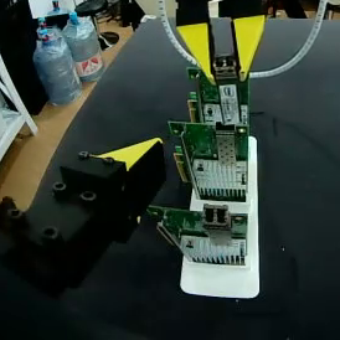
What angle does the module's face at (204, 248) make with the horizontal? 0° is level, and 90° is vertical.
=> 86°
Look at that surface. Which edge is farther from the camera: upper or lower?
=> the lower edge
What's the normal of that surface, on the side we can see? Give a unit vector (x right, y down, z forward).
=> (-0.18, 0.79, -0.58)
